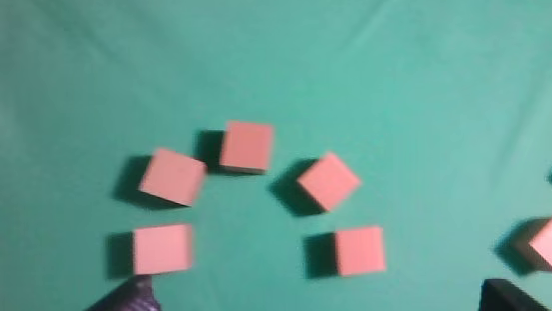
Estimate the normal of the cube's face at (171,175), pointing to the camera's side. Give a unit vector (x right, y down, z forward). [0.00, -0.13, -0.99]
